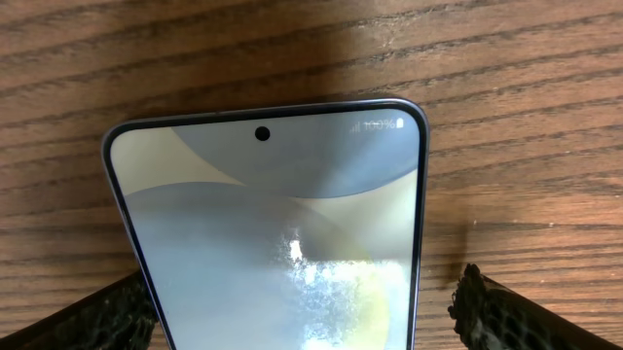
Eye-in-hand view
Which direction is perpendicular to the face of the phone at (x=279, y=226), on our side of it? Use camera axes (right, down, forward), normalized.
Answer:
(0.01, 0.40, -0.92)
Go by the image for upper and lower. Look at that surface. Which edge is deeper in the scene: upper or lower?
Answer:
lower
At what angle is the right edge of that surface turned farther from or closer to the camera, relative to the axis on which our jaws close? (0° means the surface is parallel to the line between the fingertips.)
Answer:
1 deg farther
